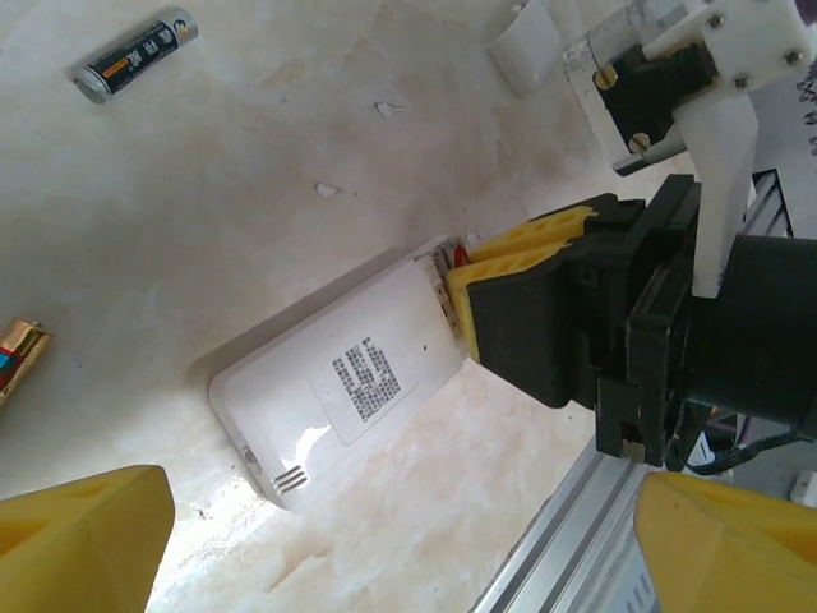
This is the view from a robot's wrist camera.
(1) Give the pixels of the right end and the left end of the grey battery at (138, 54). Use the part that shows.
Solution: (192, 16) and (83, 92)
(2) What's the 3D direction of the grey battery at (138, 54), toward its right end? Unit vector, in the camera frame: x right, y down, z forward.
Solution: x=0.47, y=-0.74, z=0.48
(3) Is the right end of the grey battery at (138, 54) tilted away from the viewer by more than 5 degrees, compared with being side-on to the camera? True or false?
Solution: true
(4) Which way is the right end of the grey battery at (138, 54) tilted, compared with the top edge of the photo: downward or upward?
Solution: upward
